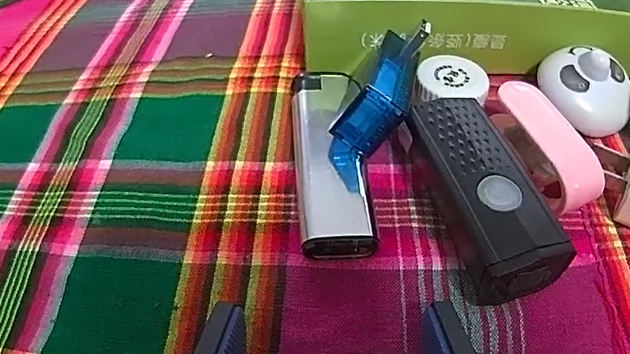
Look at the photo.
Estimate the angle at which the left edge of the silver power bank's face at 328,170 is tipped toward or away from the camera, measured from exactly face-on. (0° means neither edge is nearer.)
0 degrees
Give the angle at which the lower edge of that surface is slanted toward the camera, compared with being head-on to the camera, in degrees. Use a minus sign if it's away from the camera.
42
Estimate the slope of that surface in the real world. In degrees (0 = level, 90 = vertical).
2 degrees
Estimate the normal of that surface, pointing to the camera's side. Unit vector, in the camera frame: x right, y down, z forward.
(-0.02, -0.66, -0.75)
